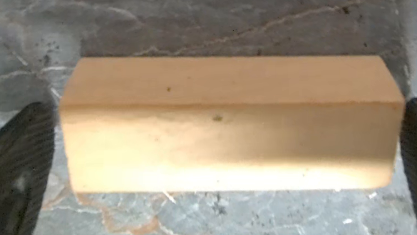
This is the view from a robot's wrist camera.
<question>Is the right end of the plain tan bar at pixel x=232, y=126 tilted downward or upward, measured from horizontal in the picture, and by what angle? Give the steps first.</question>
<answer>Ends: right x=407, y=118; left x=55, y=133
Result: upward by 2°</answer>
